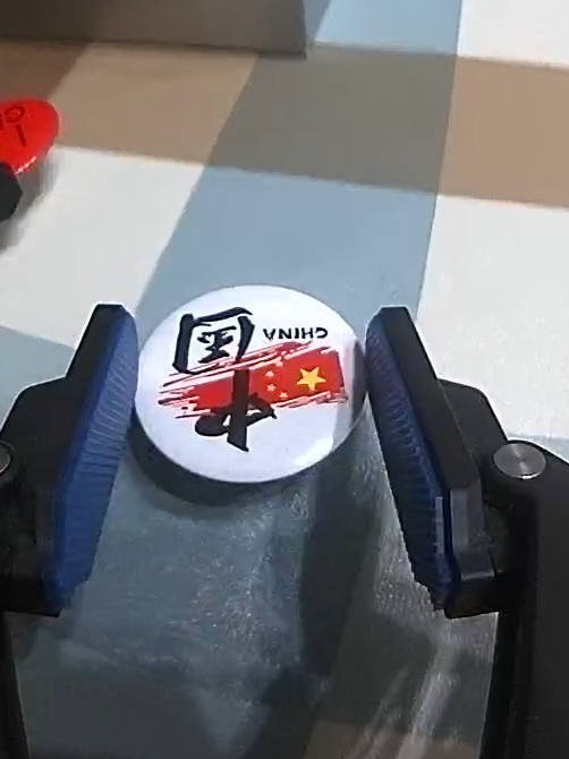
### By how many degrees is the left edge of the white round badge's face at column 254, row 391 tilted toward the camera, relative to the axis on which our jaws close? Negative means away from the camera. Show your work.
Normal (right, down, forward): [-0.01, -0.47, -0.88]
Line between the fingertips: [1.00, -0.01, 0.05]
Result: -3

